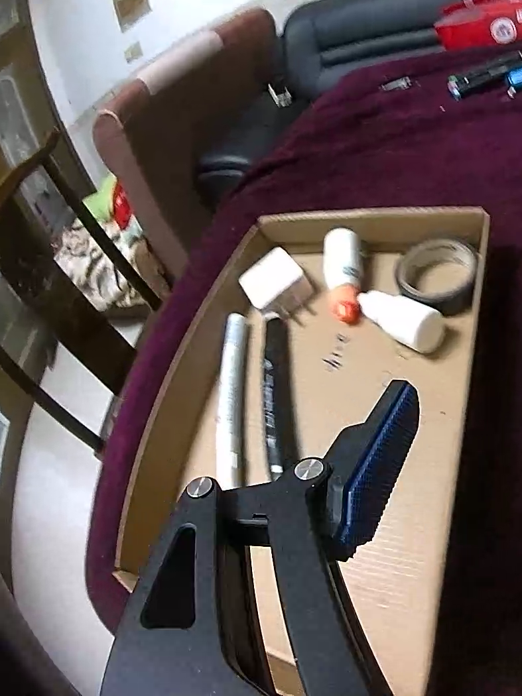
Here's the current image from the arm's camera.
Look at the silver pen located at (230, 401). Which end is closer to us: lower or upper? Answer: Lower.
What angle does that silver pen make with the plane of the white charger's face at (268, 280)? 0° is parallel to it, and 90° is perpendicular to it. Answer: 3°.
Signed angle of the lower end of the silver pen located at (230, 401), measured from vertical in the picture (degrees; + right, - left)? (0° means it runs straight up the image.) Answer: -3
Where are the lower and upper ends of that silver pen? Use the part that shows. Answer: (230, 488) and (239, 313)
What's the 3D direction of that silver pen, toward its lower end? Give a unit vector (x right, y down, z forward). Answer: [-0.07, 0.78, -0.62]
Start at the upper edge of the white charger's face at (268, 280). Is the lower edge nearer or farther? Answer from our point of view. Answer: Nearer.
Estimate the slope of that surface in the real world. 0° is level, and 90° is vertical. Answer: 2°.
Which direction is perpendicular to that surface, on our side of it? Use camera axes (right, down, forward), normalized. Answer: [-0.52, -0.52, -0.68]
